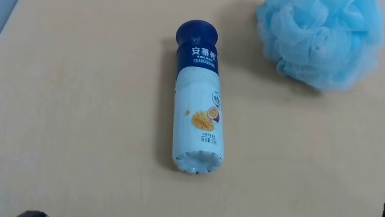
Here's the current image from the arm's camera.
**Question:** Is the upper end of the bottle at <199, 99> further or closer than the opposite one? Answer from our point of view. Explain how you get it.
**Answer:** Ends: upper <198, 20>; lower <199, 173>
Axis, lower to upper (right, down, forward): [0.00, -0.82, 0.57]
Result: Further.

